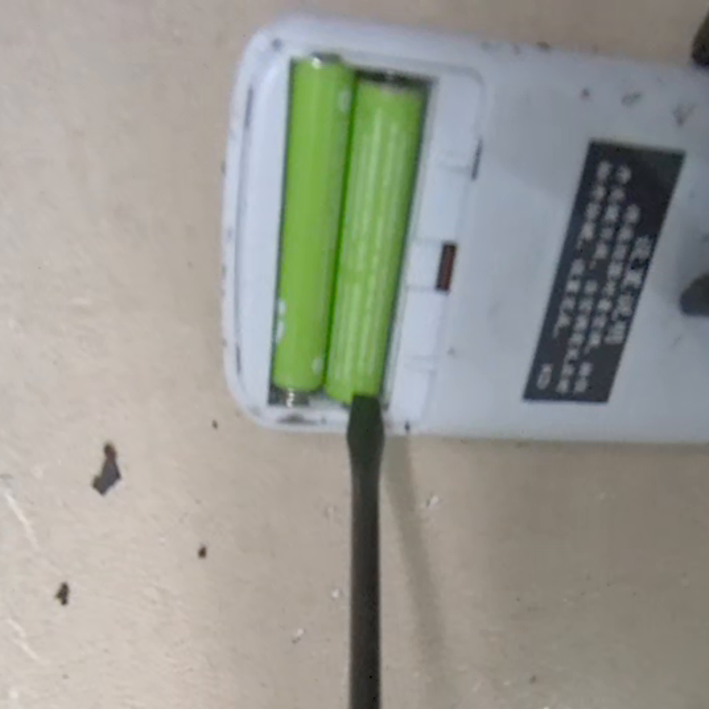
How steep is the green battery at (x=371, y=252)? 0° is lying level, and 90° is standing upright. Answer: 9°.
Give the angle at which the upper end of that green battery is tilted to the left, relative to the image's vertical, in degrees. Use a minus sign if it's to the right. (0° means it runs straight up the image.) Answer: -7
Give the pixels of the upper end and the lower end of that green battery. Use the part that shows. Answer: (x=392, y=78) and (x=353, y=403)
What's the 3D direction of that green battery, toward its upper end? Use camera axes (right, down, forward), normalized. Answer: [0.13, -0.98, -0.13]
